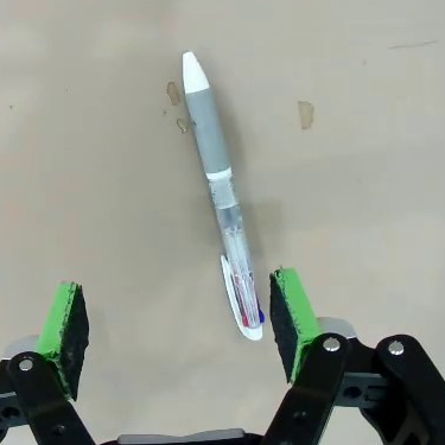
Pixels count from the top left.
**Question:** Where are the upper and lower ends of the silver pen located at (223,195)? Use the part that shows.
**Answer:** (188,51) and (252,340)

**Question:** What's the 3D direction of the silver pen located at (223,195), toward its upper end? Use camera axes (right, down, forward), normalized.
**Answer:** (-0.20, -0.88, -0.42)

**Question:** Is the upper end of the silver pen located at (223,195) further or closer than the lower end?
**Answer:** Closer

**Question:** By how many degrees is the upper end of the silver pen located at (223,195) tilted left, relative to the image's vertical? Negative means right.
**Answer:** 12

